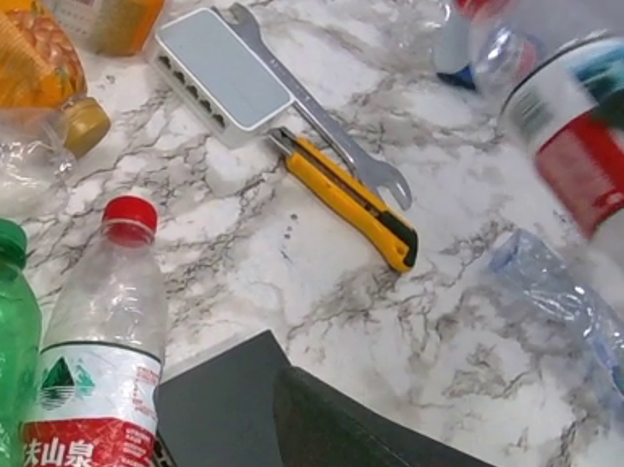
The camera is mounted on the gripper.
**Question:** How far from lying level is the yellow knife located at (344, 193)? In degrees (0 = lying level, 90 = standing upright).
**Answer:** 2°

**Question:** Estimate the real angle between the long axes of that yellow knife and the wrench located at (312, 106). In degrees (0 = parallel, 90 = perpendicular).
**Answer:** 11°

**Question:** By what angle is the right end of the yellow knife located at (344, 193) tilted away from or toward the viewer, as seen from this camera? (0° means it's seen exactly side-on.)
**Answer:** away from the viewer by 5°

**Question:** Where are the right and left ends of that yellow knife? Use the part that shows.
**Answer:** (420, 259) and (271, 131)

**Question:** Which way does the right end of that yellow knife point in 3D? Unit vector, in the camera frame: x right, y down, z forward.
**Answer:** x=0.74, y=0.67, z=0.10

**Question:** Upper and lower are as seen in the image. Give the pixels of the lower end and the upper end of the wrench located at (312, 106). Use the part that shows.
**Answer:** (403, 211) and (219, 1)

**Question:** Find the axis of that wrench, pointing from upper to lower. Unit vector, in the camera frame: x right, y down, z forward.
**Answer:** x=0.63, y=0.77, z=-0.02

